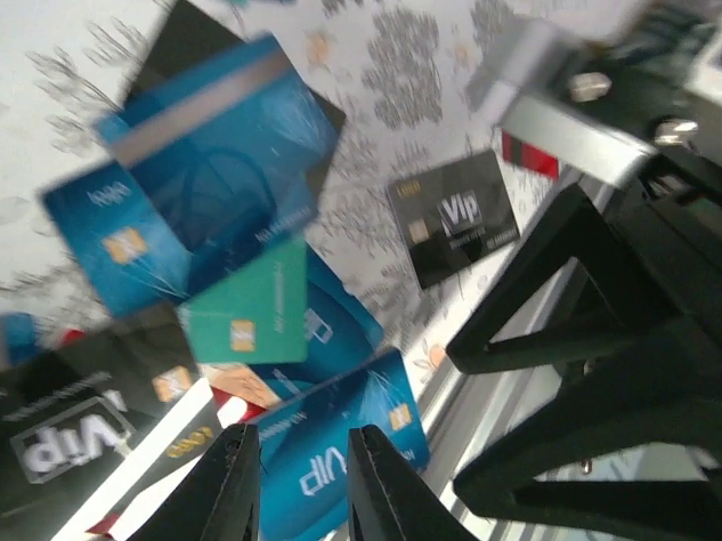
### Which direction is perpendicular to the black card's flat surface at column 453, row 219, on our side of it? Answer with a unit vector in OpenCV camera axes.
x=0.63, y=-0.10, z=-0.77

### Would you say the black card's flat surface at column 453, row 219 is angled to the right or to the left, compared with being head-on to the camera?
right

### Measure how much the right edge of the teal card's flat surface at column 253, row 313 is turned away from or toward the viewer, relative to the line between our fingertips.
away by 33°

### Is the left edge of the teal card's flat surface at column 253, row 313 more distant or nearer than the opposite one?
nearer

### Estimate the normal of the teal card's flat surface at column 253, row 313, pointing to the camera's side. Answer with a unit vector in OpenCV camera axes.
x=0.62, y=-0.12, z=-0.77

